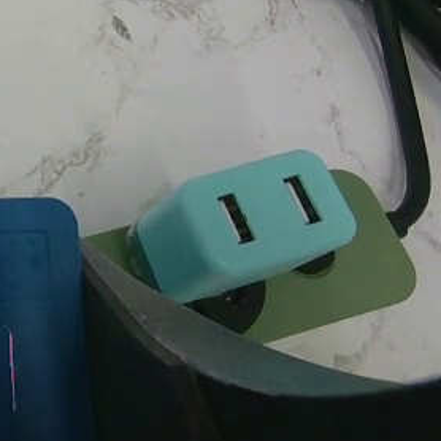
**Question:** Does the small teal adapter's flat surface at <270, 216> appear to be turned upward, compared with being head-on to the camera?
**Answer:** yes

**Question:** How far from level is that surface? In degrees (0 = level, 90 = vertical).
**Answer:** 3 degrees

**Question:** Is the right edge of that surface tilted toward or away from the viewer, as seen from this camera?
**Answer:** away

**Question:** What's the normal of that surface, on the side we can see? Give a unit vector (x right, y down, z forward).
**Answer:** x=0.36, y=-0.31, z=-0.88

